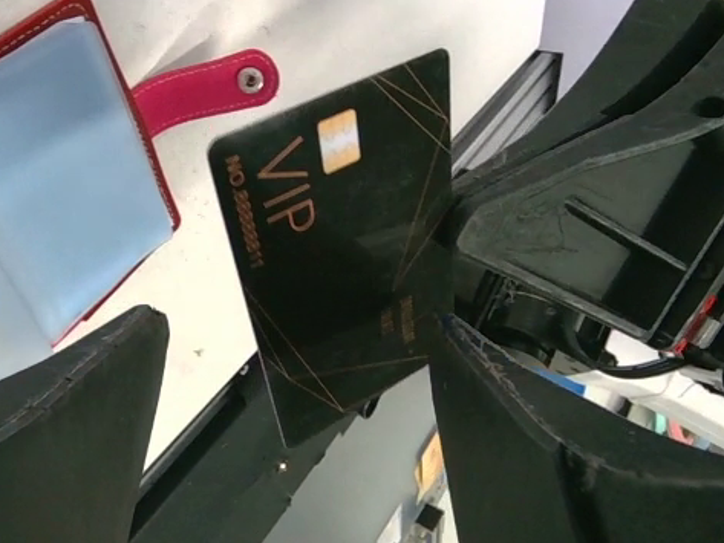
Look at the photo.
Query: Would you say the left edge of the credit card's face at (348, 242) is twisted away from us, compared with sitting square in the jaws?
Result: no
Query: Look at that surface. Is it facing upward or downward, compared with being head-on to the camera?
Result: downward
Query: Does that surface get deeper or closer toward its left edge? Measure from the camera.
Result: closer
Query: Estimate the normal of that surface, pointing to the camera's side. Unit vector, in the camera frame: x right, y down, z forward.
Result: x=0.56, y=0.45, z=-0.69
